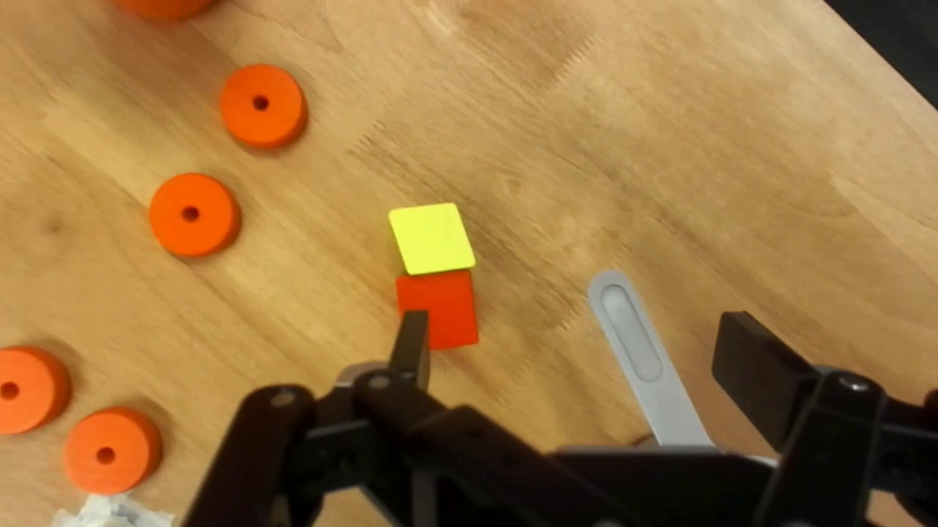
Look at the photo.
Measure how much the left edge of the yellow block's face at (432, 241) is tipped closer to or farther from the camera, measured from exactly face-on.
Closer by 1°
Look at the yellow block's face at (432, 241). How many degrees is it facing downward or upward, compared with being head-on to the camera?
Up by 3°
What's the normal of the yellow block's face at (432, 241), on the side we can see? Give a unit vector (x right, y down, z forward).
[0.08, -0.01, -1.00]
